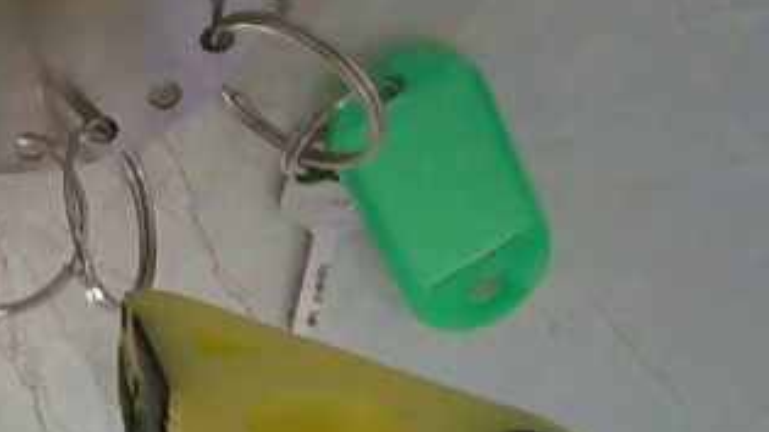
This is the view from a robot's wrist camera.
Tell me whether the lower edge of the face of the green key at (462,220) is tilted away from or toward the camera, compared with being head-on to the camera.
away
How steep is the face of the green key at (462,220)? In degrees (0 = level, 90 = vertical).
6°
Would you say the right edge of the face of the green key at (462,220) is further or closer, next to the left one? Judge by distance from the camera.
further
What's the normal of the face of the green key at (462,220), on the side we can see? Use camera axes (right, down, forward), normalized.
(0.44, 0.58, -0.68)
